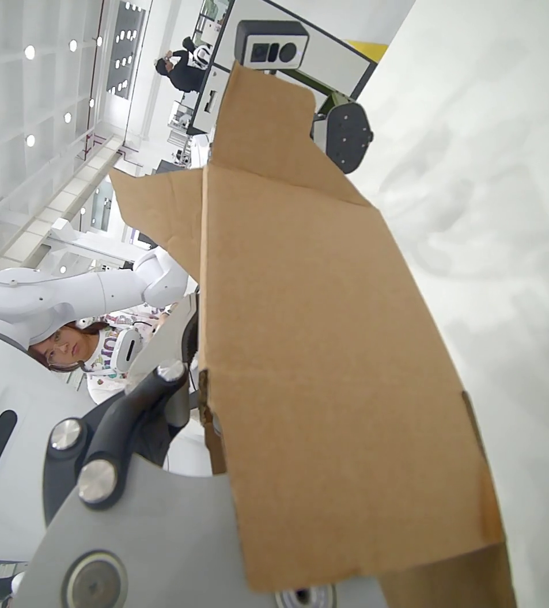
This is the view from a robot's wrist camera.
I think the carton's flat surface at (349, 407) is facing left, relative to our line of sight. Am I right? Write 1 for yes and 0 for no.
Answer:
0
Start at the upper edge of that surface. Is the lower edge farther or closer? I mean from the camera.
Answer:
closer
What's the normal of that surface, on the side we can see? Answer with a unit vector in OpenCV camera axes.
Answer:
x=0.23, y=-0.49, z=-0.84
